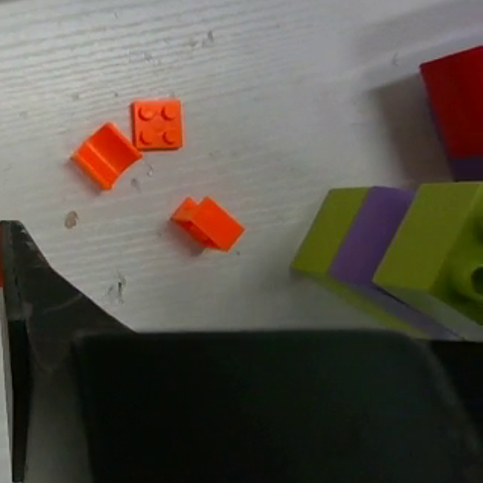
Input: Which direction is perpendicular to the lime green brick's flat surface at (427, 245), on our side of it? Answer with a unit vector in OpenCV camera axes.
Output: (-0.74, -0.48, -0.48)
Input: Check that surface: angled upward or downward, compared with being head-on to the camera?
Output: up
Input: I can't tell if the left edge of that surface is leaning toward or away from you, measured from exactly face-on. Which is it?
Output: away
